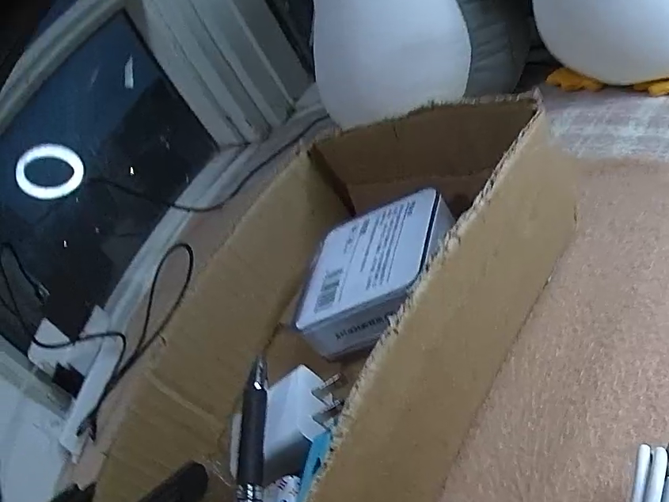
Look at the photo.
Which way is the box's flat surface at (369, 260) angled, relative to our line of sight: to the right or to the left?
left
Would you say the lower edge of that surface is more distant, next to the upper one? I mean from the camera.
no
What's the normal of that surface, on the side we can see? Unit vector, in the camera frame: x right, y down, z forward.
(-0.59, -0.67, -0.45)
